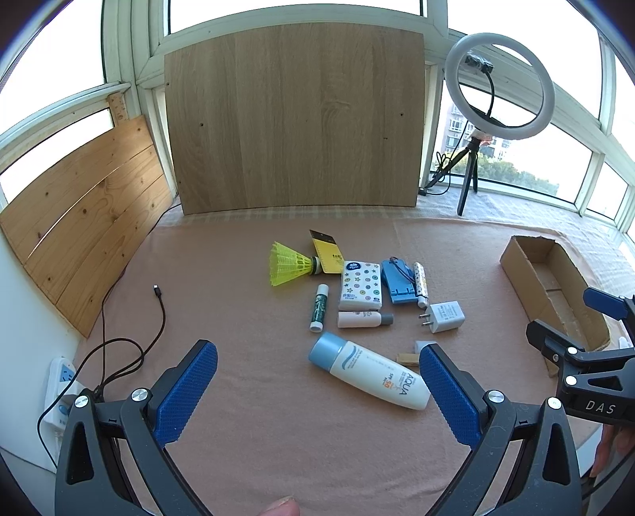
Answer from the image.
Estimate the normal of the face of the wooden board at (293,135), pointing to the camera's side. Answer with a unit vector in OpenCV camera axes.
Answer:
[-0.01, 0.53, -0.85]
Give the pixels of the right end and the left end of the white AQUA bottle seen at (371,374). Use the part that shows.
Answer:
(428,401) and (315,343)
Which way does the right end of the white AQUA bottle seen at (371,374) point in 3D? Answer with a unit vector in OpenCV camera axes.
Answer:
[0.84, 0.40, -0.36]
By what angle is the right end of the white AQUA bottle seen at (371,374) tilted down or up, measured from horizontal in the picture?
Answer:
27 degrees down.
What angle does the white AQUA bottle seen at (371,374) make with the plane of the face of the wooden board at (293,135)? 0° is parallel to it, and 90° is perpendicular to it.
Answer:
31 degrees.
